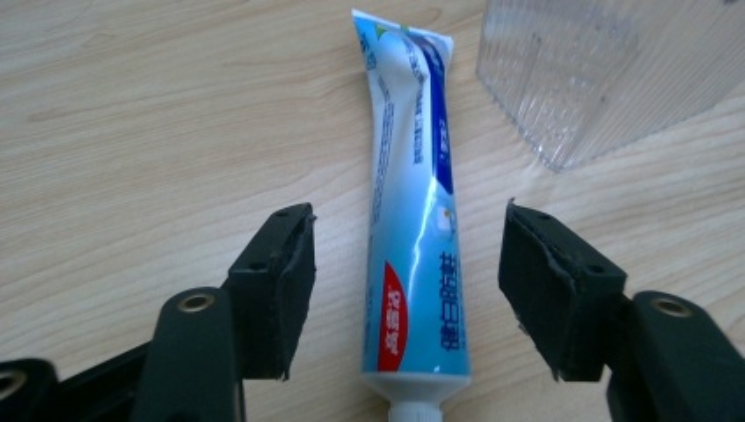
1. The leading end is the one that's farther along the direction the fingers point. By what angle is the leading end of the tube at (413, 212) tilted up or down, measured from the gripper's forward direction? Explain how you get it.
Ends: upper (405, 4); lower (421, 421)
Axis, lower to upper (right, down, forward): [0.02, -0.88, 0.48]
Fingers: [0.00, -0.30, 0.95]
Result: up by 44 degrees
